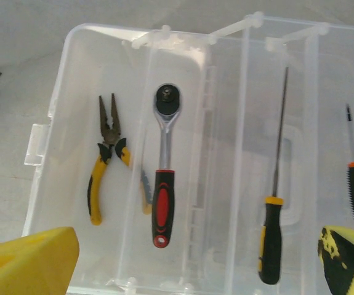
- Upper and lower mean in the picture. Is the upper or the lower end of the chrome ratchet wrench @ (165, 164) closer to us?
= the lower end
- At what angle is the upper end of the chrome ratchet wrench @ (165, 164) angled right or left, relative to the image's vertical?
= 2° right
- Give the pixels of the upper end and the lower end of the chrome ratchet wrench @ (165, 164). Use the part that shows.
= (168, 83) and (162, 247)
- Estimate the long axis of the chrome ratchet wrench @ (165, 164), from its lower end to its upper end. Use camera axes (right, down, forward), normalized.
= x=0.02, y=-0.97, z=0.24
